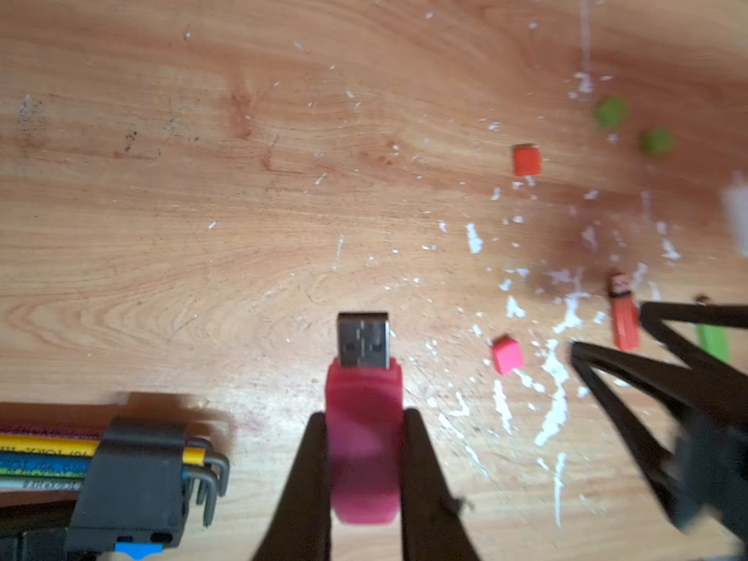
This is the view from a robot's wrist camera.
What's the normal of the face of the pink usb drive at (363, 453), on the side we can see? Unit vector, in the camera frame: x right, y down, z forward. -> [0.00, 0.35, -0.94]
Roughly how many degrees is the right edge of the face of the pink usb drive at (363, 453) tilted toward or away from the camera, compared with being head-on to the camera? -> toward by 2 degrees
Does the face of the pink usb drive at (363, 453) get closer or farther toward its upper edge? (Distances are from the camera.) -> closer
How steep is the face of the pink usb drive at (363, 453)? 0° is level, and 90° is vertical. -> 19 degrees
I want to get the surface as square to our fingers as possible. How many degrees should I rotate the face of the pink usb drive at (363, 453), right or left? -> turn it right by 1 degree
